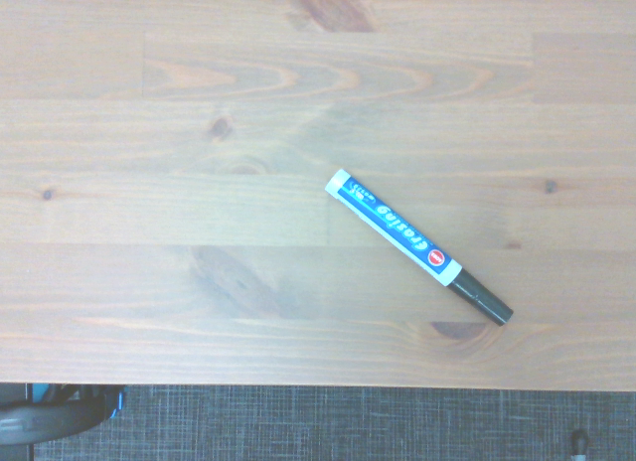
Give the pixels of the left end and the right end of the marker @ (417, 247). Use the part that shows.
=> (331, 178) and (508, 320)
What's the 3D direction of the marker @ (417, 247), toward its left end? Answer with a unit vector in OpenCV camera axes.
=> [-0.78, -0.63, 0.03]
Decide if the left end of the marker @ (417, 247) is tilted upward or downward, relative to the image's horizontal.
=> upward
